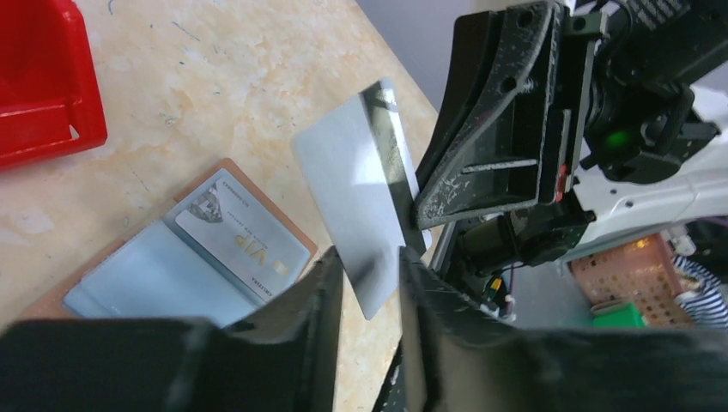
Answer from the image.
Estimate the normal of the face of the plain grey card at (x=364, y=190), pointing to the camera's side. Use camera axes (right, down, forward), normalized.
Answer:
[0.74, 0.14, -0.66]
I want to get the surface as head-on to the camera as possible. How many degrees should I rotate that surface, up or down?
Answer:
Turn it 9 degrees up.
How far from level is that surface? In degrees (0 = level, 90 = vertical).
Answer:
33 degrees.
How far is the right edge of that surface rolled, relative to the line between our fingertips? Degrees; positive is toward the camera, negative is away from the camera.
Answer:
-48
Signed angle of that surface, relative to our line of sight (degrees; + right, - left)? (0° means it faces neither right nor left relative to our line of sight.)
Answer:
48
